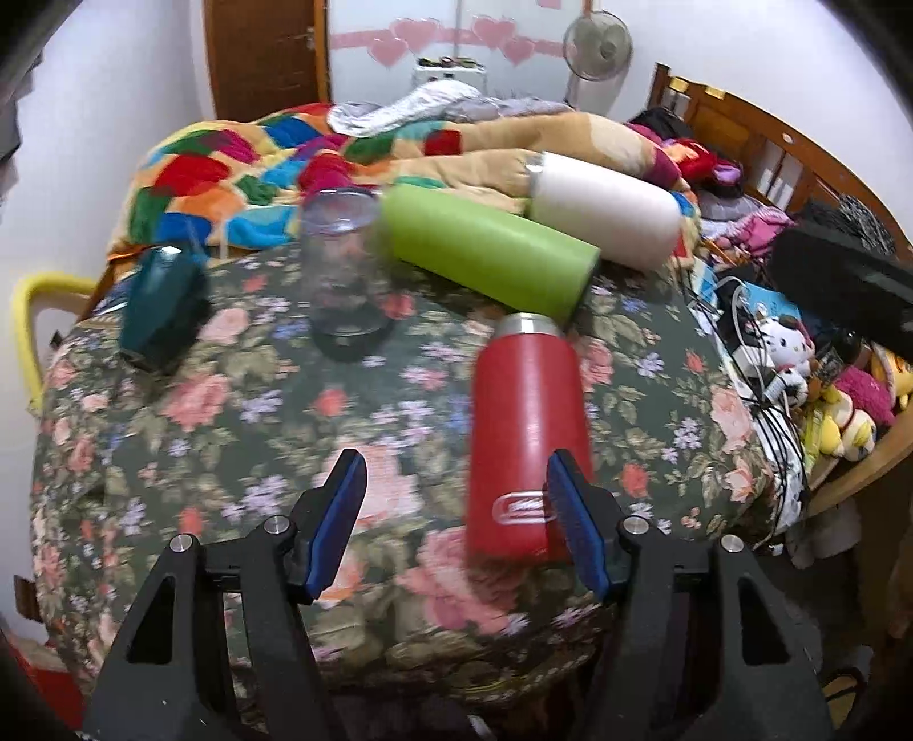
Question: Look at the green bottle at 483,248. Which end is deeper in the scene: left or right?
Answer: Left.

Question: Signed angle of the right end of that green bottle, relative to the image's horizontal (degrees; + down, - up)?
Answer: 22

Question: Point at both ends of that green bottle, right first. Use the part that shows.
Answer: 586,294 and 376,211

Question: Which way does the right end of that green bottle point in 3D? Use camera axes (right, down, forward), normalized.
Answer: [0.85, 0.46, -0.27]

